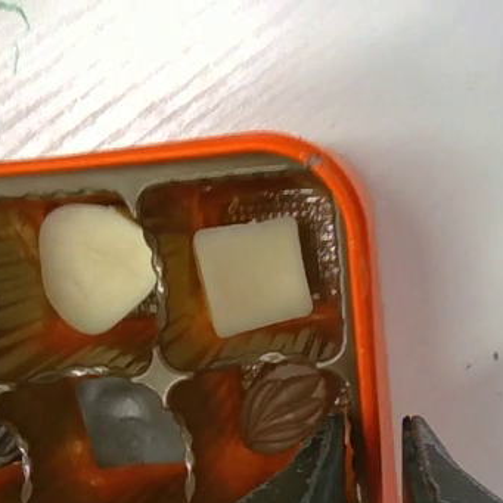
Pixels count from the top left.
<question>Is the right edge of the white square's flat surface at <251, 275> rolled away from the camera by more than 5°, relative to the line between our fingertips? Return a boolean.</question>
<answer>true</answer>
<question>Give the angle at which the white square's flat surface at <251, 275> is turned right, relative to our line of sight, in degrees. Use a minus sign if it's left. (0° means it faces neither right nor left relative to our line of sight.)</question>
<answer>5</answer>
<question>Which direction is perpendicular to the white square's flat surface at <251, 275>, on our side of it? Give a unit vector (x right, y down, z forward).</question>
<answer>[0.09, -0.02, -1.00]</answer>
